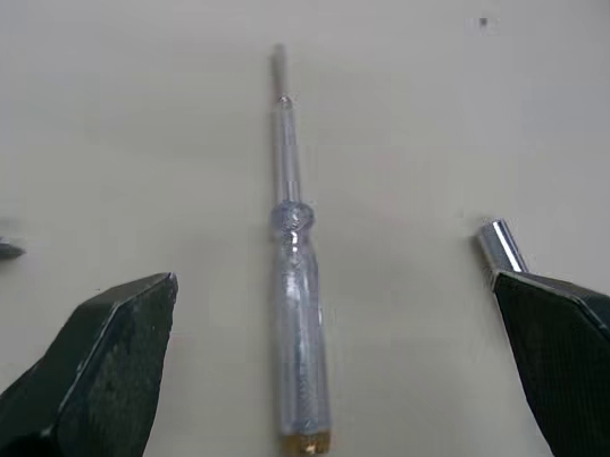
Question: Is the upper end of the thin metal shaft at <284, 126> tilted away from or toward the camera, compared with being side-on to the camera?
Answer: Away

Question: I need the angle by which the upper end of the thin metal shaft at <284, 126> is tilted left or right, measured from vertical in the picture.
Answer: 4 degrees left

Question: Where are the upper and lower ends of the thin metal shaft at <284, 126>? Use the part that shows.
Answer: <278, 44> and <290, 200>

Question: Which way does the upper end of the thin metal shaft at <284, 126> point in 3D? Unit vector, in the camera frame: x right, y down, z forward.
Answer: (-0.08, -0.90, 0.43)

